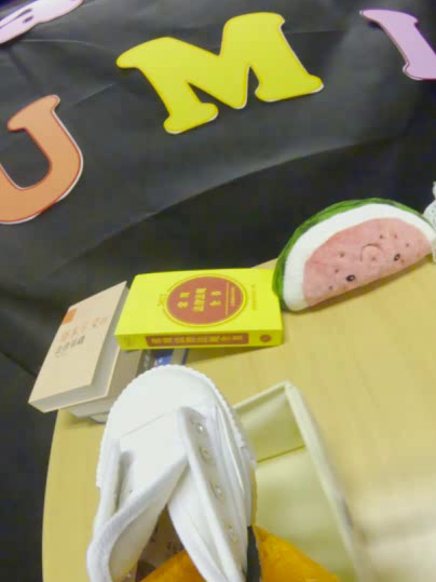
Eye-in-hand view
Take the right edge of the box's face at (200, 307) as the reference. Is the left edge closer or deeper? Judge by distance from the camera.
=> Deeper.
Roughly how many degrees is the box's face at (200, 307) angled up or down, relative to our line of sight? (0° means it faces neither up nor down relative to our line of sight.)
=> 45° up.
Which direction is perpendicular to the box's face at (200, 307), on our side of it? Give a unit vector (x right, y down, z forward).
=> x=-0.08, y=-0.74, z=-0.67
